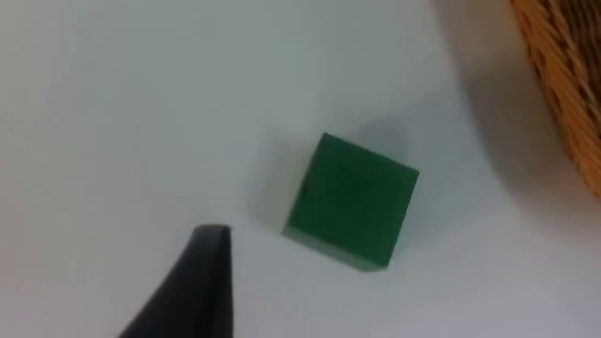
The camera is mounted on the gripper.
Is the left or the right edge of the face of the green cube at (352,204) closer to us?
the left edge

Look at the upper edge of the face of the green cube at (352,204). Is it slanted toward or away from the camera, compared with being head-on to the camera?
away from the camera

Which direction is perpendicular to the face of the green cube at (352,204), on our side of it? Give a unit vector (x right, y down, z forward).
[0.09, -0.20, -0.97]

